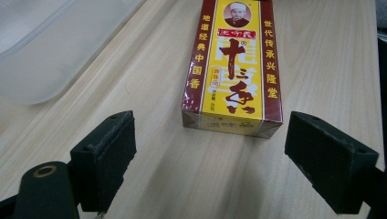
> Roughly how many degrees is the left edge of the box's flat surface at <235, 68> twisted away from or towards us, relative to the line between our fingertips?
0°
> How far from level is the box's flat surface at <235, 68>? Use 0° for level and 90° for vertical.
1°
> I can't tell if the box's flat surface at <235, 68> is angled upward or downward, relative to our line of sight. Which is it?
Up
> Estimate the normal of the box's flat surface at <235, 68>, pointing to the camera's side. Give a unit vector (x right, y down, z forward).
x=0.00, y=-0.47, z=-0.88
